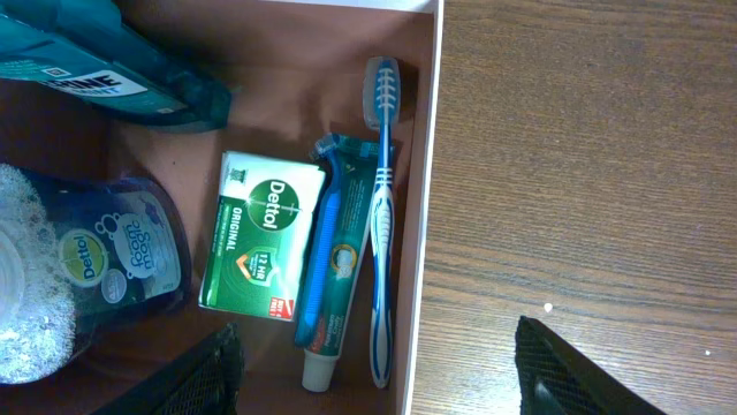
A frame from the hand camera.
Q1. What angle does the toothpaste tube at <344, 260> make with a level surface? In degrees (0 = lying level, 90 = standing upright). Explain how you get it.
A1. Ends: upper <369, 140>; lower <317, 392>
Axis, lower to upper (right, down, forward): x=0.20, y=-0.98, z=-0.03
Up: x=-0.02, y=-0.01, z=-1.00
Result: 2 deg

